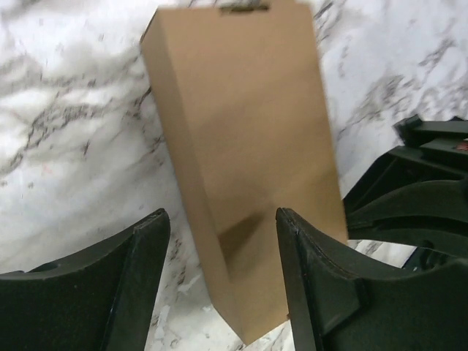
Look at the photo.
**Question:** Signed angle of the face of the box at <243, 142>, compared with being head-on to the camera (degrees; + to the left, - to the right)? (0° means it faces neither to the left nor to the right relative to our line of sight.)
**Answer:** -30

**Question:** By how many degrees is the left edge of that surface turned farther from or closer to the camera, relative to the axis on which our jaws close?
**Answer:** closer by 28°

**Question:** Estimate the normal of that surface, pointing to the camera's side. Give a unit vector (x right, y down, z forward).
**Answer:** (0.47, 0.07, -0.88)

